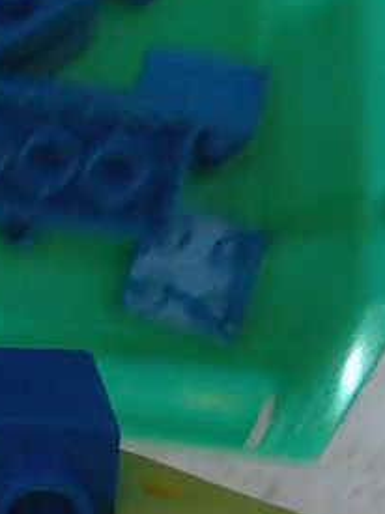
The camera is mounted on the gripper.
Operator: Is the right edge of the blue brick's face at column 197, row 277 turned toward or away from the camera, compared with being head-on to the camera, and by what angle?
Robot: 7 degrees away from the camera
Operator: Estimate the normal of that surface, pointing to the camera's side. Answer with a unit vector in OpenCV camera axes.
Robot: (0.12, -0.01, -0.99)
